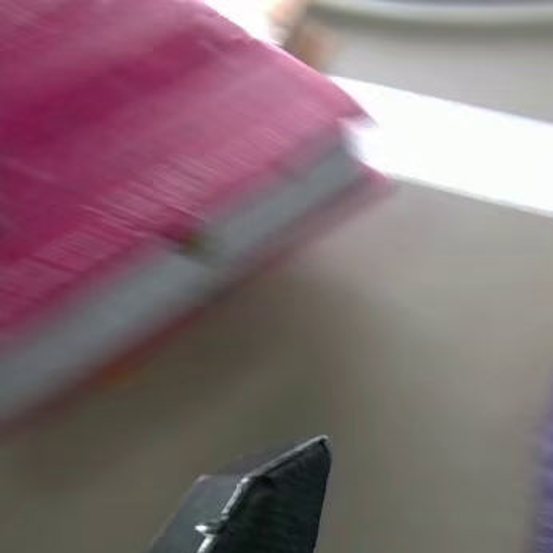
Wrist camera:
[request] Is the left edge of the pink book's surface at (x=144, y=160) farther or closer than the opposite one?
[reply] Farther
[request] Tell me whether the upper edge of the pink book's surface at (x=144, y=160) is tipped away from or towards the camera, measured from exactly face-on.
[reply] Away from the camera
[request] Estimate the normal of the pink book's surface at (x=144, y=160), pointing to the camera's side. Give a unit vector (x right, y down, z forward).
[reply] [-0.29, -0.62, -0.72]
